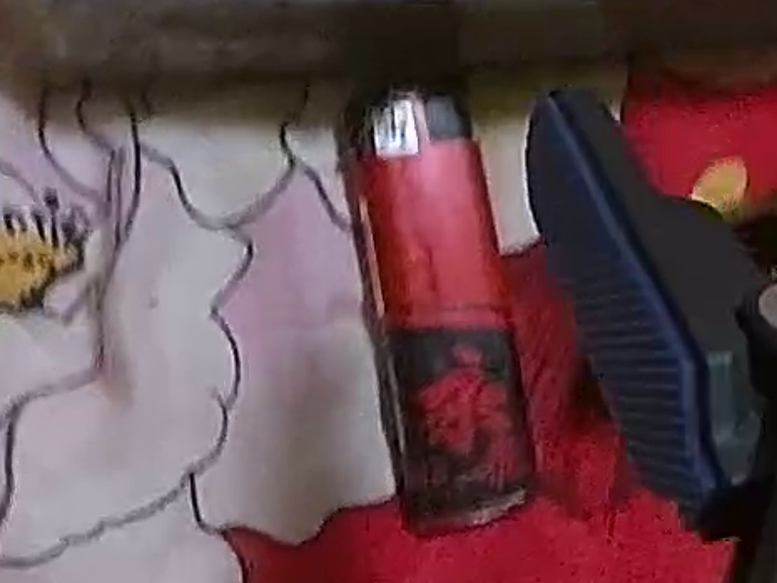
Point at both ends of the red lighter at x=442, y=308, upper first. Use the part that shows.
x=407, y=90 and x=473, y=525
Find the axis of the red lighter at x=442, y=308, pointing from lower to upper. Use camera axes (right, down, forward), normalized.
[-0.15, -0.99, 0.02]
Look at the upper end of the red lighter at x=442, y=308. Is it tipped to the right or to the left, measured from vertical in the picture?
to the left
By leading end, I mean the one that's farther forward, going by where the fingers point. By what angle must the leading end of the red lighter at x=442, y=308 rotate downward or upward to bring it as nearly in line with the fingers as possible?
turn it downward by 47°
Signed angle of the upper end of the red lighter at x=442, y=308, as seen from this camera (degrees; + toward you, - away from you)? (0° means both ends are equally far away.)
0
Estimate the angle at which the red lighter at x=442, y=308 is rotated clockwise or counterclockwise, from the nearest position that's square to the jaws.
counterclockwise by 9°
